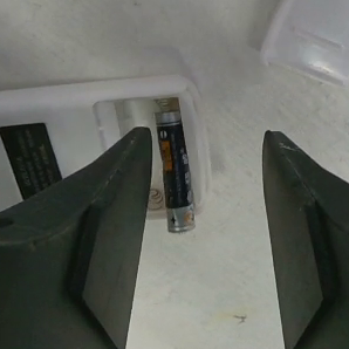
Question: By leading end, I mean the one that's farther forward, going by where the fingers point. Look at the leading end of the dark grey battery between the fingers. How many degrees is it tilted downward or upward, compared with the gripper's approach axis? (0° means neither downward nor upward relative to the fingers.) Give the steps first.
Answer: Ends: upper [167, 111]; lower [184, 231]
Axis, lower to upper (right, down, forward): [-0.15, -0.95, -0.26]
Fingers: [0.05, -0.87, 0.48]
Result: 45 degrees up

